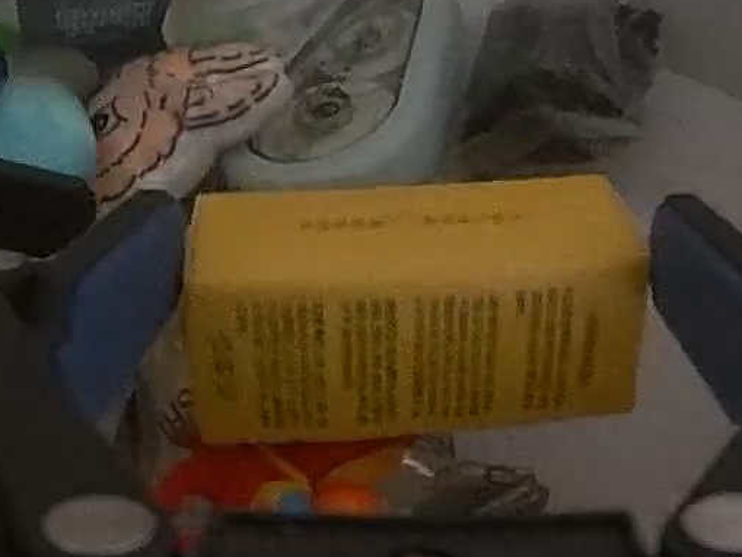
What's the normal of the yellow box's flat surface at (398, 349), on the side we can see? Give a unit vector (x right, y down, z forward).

x=0.04, y=0.45, z=-0.89

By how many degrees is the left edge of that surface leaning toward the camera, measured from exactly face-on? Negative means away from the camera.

4

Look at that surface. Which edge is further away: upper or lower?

Lower.

